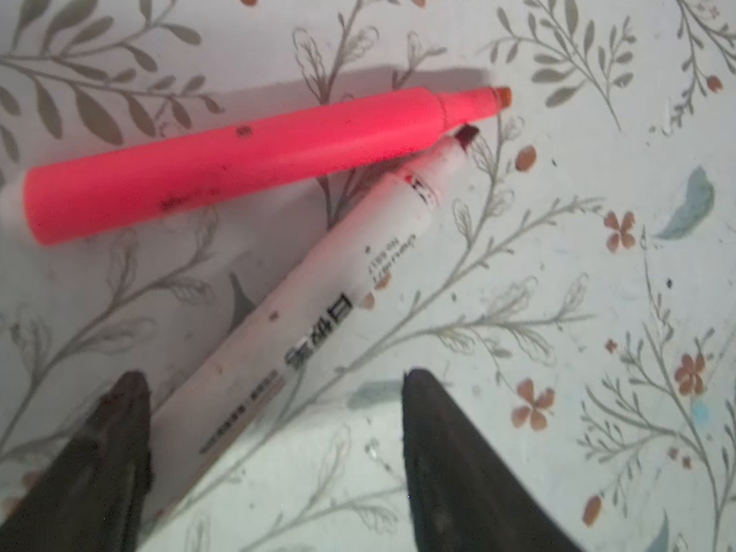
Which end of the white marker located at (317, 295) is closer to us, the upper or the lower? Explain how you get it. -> Ends: upper (475, 127); lower (129, 493)
Axis, lower to upper (right, down, forward): x=0.69, y=-0.69, z=0.22
Result: the lower end
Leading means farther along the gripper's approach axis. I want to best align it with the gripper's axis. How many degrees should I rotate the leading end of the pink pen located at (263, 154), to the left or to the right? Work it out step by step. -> Ends: right (509, 89); left (1, 222)
Axis, left to right (right, down, forward): x=0.90, y=-0.30, z=0.32
Fingers: x=-0.16, y=-0.68, z=0.72
Result: turn it 73 degrees to the left
